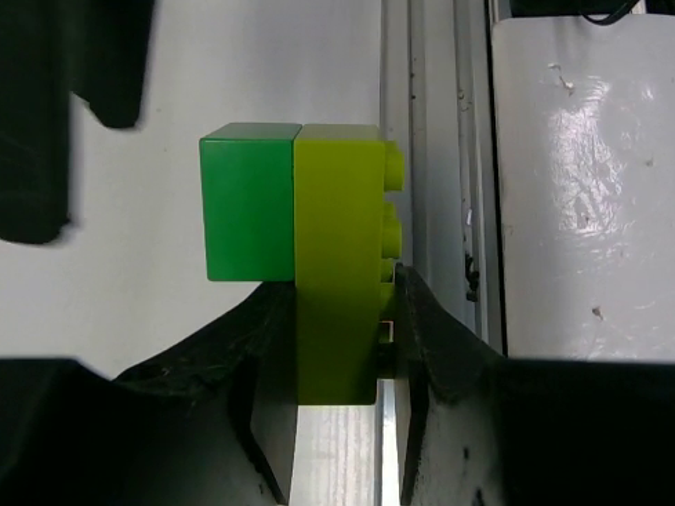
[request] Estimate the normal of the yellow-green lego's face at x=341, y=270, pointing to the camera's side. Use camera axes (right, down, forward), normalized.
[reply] x=0.01, y=0.33, z=-0.94
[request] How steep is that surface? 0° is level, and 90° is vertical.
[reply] 31°
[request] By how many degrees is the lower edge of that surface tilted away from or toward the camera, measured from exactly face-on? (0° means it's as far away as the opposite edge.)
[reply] 21° away from the camera
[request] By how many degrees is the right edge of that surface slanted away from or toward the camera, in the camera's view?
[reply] 1° away from the camera
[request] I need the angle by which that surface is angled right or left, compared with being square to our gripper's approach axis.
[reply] 5° right
